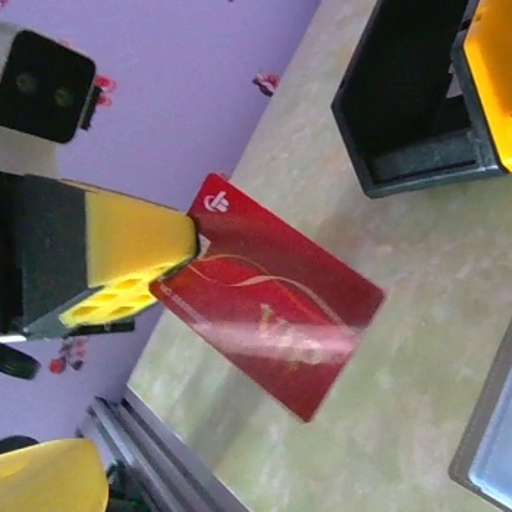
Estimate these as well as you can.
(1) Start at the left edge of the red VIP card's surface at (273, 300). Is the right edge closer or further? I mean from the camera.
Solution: Closer
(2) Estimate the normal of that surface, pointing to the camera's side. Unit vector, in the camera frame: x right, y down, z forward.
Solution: [-0.54, -0.07, -0.84]
